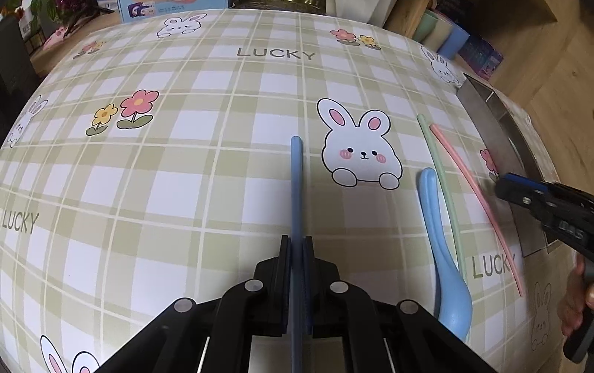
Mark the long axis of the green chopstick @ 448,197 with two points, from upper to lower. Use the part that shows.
419,113 and 463,283
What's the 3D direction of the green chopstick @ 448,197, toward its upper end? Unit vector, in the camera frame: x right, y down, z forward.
[0.01, -0.88, 0.47]
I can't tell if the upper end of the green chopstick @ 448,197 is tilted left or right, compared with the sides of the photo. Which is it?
Left
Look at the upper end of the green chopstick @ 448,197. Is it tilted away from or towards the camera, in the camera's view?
Away
